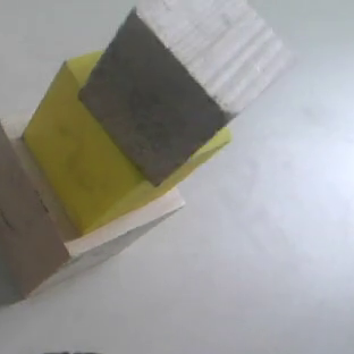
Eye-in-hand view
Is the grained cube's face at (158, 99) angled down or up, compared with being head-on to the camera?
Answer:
down
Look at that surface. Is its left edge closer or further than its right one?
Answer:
further
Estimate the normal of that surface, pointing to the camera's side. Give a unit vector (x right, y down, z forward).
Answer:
[-0.59, 0.33, -0.74]
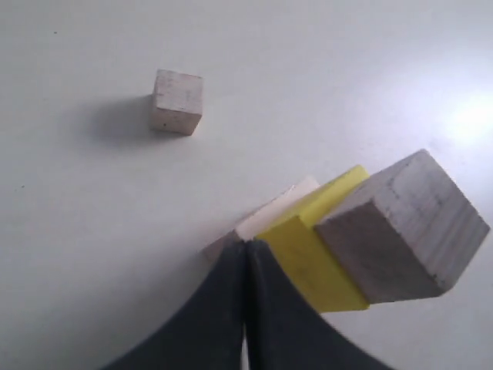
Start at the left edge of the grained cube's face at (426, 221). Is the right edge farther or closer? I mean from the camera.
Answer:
farther
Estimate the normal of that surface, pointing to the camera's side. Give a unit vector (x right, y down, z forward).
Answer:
[0.36, -0.31, -0.88]
